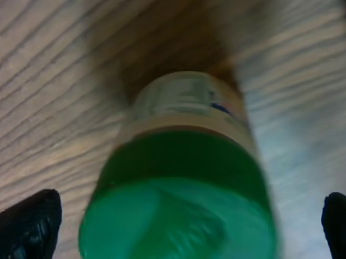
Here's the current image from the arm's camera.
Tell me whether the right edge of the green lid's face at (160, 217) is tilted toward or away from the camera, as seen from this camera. Toward the camera.
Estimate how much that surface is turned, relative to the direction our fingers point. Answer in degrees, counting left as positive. 4
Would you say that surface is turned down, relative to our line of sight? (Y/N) Y
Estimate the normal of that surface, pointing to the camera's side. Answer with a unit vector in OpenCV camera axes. x=-0.15, y=0.29, z=-0.94
